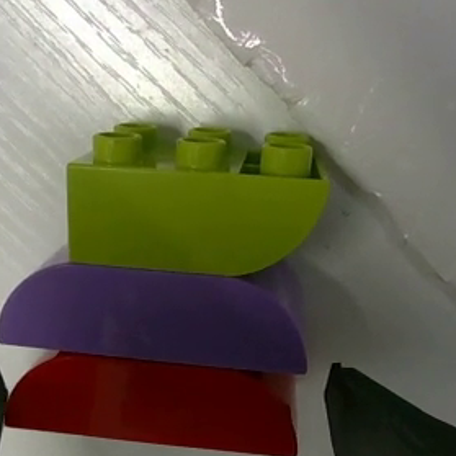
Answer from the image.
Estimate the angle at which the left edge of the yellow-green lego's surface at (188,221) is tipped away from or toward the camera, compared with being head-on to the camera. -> away from the camera by 8°
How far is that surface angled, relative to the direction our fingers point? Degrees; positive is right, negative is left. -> -9
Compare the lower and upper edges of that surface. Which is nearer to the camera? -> the upper edge
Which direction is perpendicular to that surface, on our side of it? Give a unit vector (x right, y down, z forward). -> (-0.08, 0.22, -0.97)
